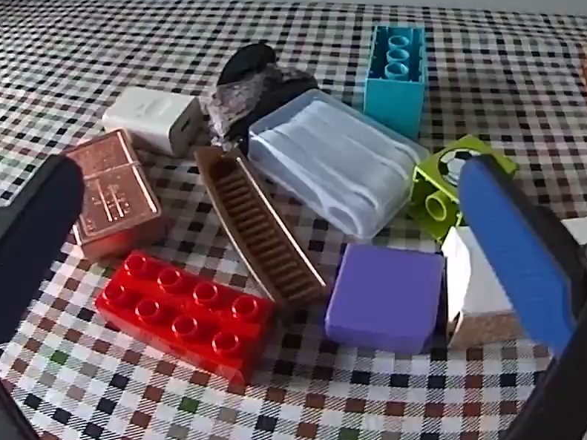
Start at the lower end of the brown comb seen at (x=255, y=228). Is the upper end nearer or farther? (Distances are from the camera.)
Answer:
Farther
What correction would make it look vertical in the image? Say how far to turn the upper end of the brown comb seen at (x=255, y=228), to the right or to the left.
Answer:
Turn it 31° right
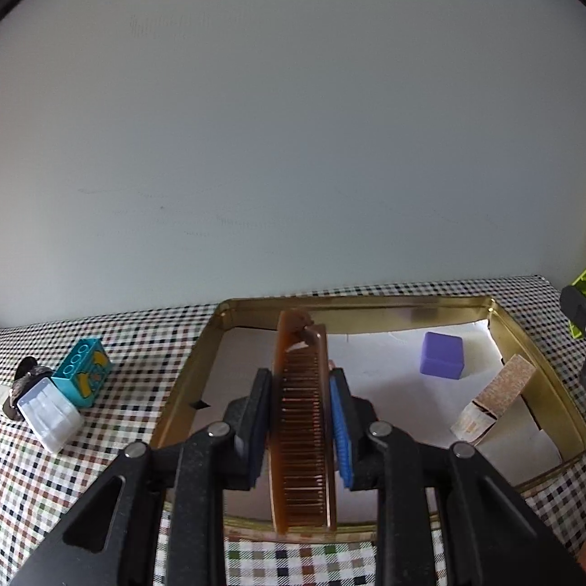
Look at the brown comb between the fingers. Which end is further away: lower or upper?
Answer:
Upper
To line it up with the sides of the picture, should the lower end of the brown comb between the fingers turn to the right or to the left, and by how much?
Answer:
0°
